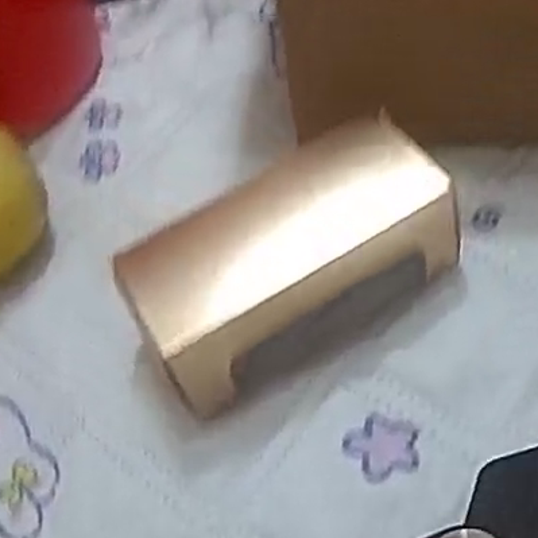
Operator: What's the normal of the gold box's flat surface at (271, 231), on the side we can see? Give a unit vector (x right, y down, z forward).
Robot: x=-0.20, y=-0.60, z=-0.78
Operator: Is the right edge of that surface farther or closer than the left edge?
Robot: Closer.
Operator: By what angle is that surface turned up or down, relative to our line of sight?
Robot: 40 deg up.
